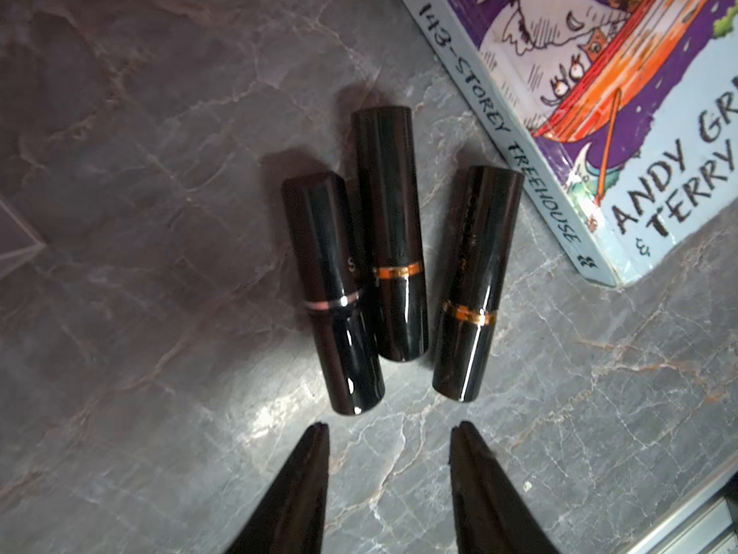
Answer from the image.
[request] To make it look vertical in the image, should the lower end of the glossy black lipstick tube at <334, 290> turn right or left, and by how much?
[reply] turn it left by 13 deg
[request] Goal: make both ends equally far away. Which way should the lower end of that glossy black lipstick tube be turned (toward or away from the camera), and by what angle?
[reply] turn it toward the camera by 19 deg
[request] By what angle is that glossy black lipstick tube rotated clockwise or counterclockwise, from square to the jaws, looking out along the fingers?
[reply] counterclockwise by 11 deg
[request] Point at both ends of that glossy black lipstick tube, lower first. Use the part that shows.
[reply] <361, 413> and <308, 175>
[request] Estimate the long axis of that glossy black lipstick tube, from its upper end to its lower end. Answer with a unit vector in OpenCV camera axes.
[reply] x=0.21, y=0.93, z=0.29
